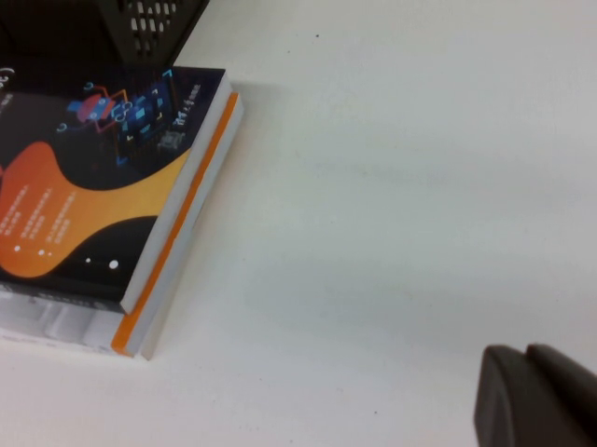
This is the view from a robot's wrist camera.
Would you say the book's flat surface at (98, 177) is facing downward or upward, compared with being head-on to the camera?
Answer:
up
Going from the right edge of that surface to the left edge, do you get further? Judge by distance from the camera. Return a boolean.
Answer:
true
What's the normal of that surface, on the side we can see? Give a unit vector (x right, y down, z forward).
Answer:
x=-0.08, y=-0.56, z=-0.82
